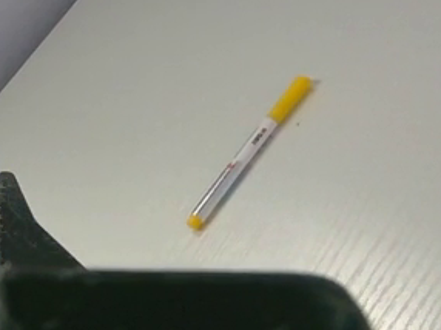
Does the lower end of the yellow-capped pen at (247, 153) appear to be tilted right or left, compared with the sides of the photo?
Left.
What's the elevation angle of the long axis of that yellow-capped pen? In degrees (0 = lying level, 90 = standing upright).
1 degree.
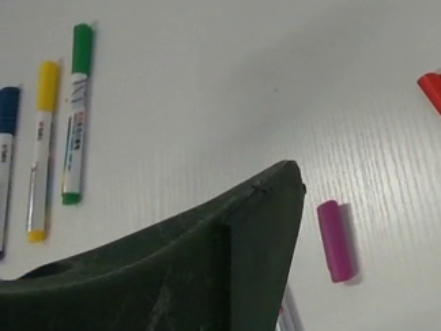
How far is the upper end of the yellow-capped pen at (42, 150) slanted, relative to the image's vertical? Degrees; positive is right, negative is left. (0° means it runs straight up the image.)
4
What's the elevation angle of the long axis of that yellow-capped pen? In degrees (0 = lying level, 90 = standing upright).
0 degrees.
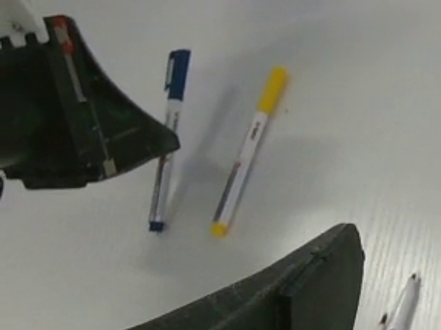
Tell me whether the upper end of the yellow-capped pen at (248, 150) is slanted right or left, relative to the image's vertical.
Right.
